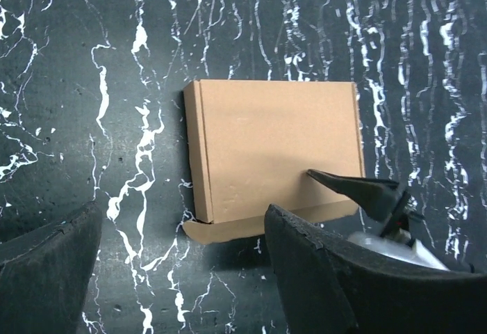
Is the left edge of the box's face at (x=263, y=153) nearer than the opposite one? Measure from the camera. Yes.
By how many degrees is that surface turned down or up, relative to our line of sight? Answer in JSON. {"direction": "up", "degrees": 4}
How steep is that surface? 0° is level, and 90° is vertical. 1 degree.
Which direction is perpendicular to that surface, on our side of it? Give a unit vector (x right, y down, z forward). x=0.50, y=-0.03, z=-0.86
